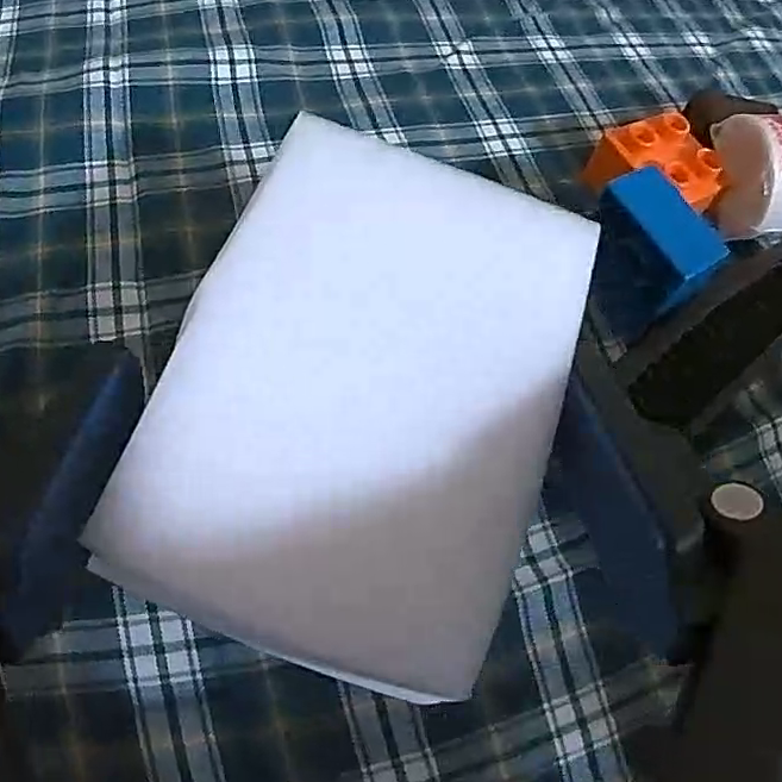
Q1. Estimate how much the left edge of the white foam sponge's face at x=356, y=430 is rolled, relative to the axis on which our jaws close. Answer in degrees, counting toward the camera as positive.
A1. 7

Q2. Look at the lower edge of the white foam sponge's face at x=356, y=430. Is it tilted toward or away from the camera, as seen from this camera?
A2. Toward

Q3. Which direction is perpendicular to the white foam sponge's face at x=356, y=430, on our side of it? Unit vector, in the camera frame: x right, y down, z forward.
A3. [0.20, -0.29, -0.94]

